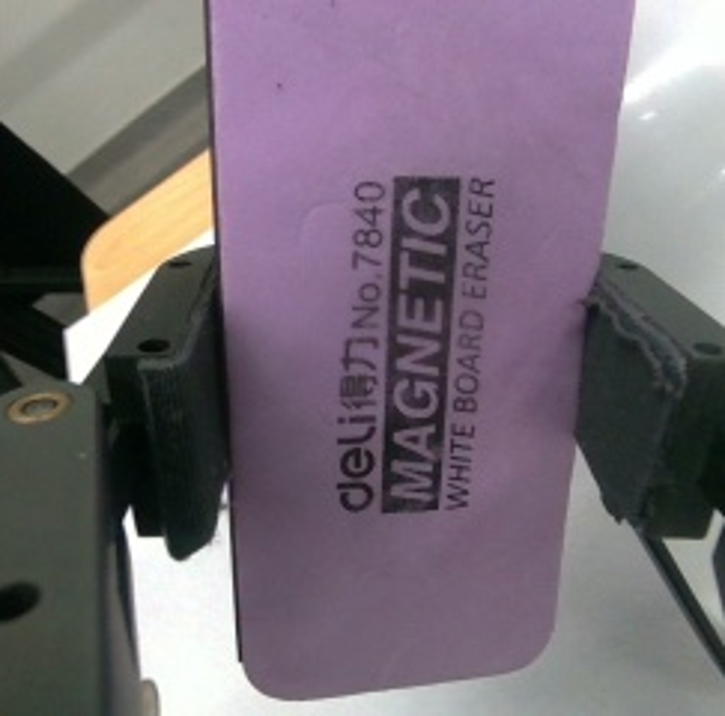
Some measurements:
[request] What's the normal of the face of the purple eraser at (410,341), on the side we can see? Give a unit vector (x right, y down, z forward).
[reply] (0.11, 0.25, -0.96)
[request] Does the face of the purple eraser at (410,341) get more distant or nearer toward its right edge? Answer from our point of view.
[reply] More distant
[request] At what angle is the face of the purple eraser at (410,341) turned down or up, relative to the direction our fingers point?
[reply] Up by 3°
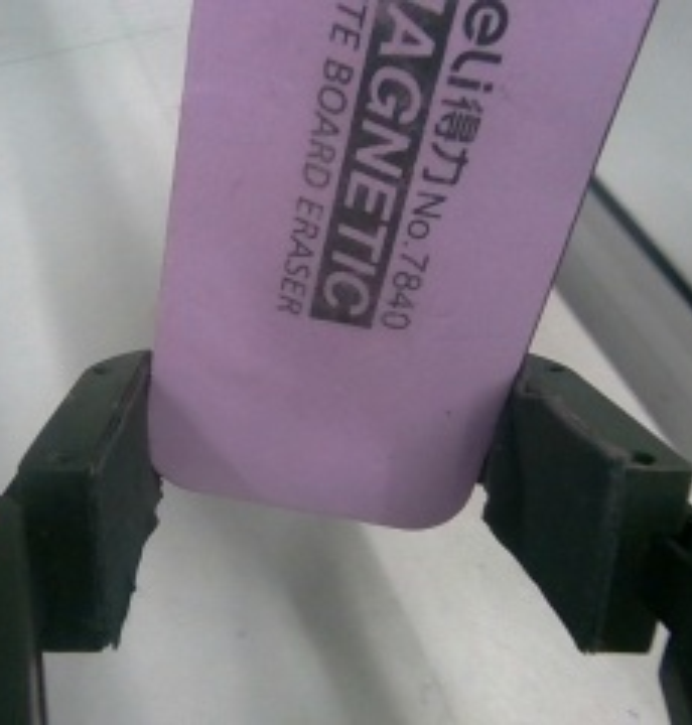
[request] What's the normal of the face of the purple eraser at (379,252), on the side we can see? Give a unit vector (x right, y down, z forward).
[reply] (0.05, 0.37, -0.93)
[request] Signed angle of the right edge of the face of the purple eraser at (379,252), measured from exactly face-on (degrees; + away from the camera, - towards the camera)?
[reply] 6
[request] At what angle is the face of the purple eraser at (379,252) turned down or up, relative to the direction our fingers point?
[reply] Down by 4°
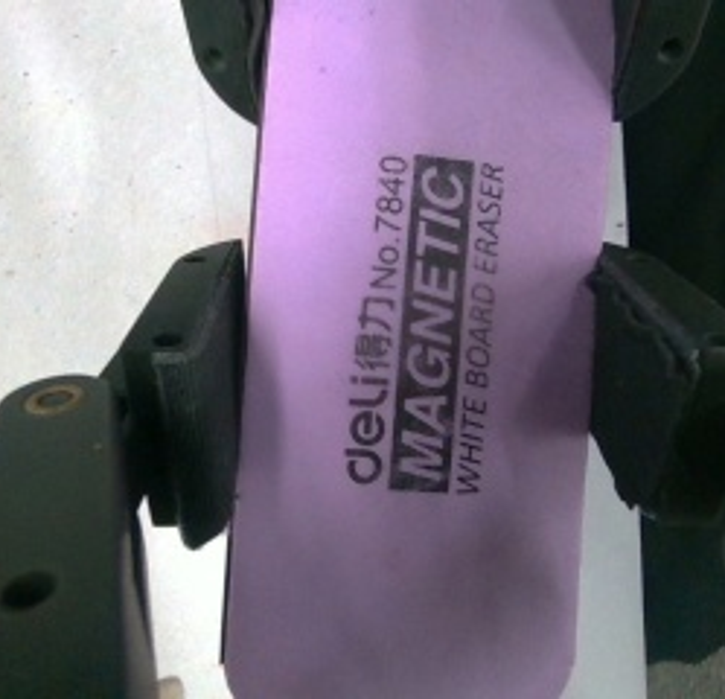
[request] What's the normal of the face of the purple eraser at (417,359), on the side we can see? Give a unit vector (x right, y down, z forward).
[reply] (0.06, 0.06, -1.00)
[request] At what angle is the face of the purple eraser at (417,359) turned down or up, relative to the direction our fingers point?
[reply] Up by 14°
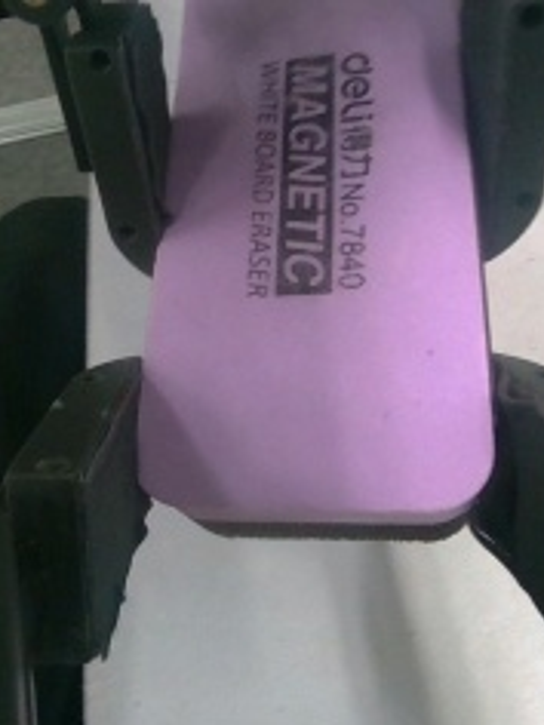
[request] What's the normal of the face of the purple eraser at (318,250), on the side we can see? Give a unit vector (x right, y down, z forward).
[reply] (-0.16, -0.34, -0.93)
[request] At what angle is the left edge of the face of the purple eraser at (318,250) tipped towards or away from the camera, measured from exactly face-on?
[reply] Away from the camera by 7°
